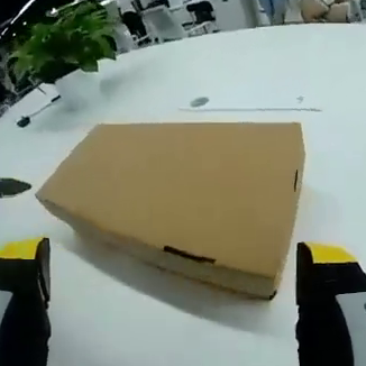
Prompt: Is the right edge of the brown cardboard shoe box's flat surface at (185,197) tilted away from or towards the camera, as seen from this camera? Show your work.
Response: Normal (right, down, forward): (-0.31, -0.65, -0.70)
Result: towards

